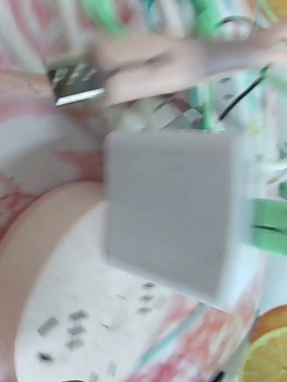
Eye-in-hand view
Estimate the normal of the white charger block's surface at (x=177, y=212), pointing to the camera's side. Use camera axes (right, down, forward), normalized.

[-0.56, 0.04, -0.83]

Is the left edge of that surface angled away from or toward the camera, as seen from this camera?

away from the camera

